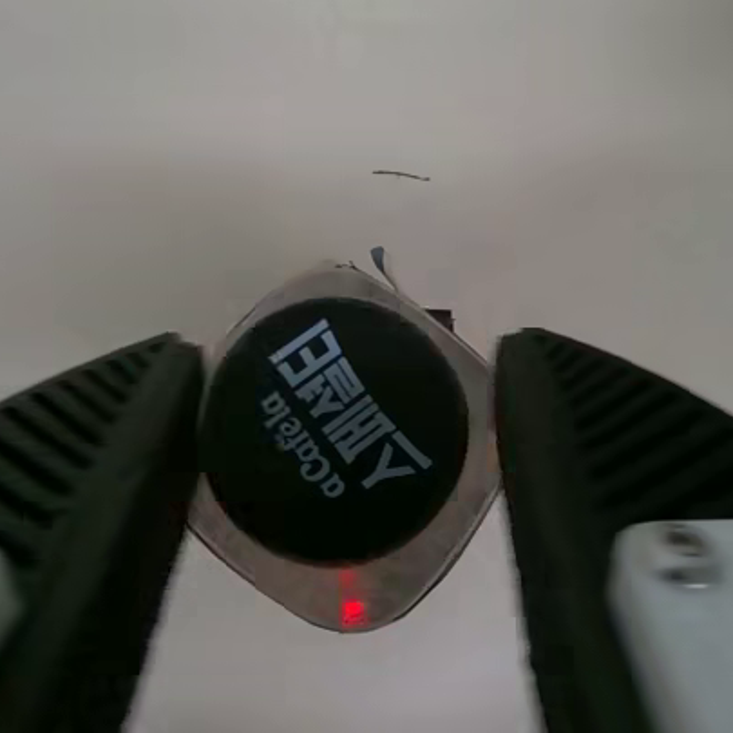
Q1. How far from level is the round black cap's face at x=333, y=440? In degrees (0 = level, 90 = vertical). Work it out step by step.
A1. Normal (right, down, forward): [-0.03, 0.08, -1.00]
Up: [0.00, -0.13, -0.99]
Result: 12 degrees

